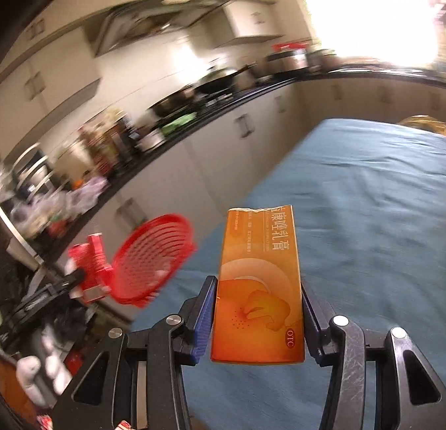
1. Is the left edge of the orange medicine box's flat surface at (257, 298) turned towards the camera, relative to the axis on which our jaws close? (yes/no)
no
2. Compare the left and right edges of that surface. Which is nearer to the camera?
the right edge
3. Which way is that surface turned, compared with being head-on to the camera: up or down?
up
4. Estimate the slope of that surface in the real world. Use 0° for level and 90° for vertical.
12°
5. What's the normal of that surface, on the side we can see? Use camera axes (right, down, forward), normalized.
[-0.27, -0.64, -0.72]
